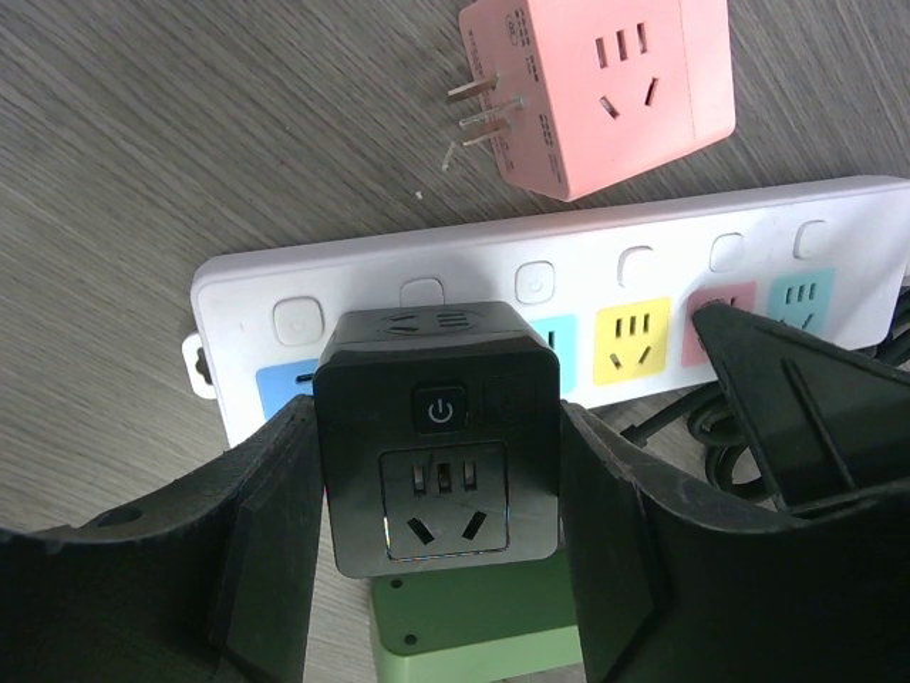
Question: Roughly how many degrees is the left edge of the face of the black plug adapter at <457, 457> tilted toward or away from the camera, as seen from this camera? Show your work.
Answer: Normal (right, down, forward): [0.11, 0.19, -0.98]
Result: toward by 7°

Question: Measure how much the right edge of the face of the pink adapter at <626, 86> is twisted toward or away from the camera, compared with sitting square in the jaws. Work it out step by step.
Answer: Normal (right, down, forward): [0.29, 0.36, -0.89]
Line between the fingertips: [1.00, 0.00, 0.01]
Result: away by 16°

